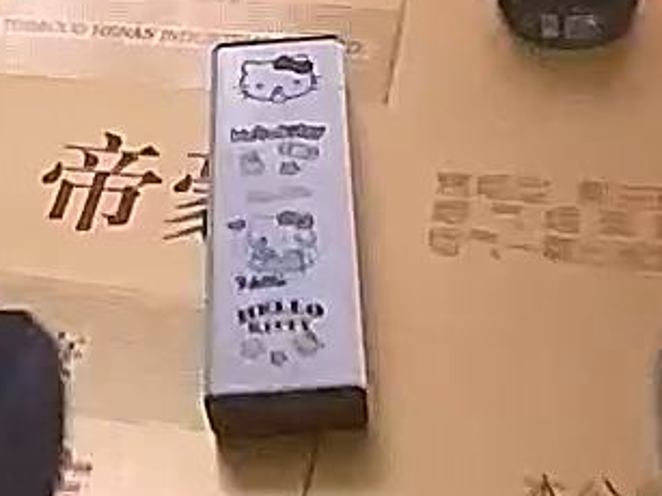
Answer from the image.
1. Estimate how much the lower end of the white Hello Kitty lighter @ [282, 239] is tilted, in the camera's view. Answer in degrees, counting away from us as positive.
-38
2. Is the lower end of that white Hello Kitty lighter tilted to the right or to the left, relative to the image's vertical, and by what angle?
1° to the right
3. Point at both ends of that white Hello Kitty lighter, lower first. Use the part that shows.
[285, 440] and [280, 37]
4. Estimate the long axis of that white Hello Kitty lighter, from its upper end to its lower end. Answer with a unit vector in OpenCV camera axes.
(0.03, 0.80, -0.60)
